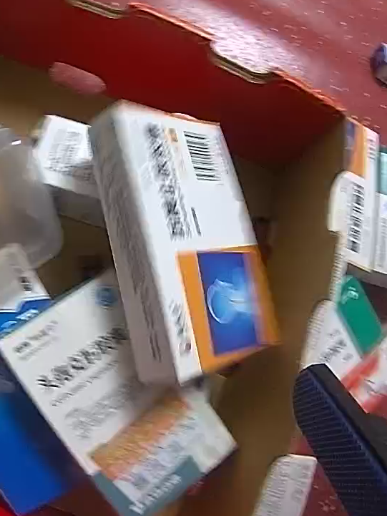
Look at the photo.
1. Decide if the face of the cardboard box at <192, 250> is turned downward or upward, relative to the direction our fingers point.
Up
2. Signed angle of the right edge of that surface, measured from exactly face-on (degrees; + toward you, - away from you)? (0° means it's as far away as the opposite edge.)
-44
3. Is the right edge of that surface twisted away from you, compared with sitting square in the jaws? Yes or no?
Yes
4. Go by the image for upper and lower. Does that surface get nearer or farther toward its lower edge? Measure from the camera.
Nearer
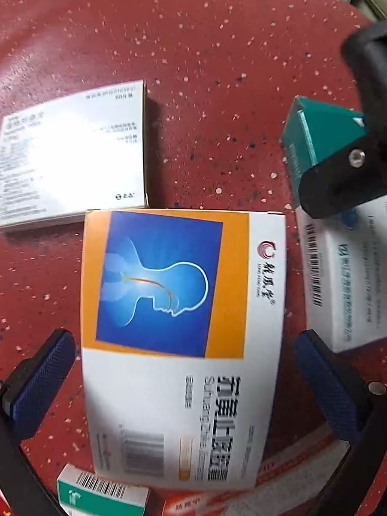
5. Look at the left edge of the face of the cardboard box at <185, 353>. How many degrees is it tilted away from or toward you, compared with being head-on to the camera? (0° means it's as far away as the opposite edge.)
Away by 2 degrees
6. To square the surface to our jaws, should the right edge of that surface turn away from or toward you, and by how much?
Turn it away from me by 3 degrees
